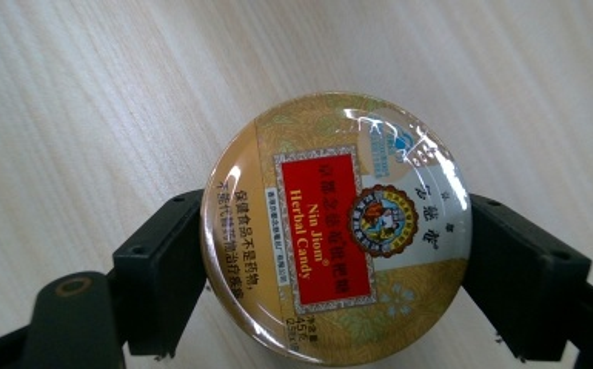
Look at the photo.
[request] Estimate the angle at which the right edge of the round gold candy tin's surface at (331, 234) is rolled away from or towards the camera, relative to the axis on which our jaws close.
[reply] away by 1 deg
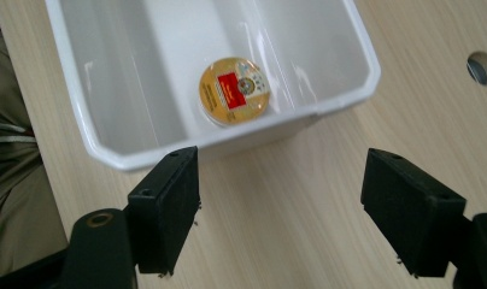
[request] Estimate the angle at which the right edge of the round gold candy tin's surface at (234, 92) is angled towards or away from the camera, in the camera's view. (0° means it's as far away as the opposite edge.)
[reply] away by 3 deg
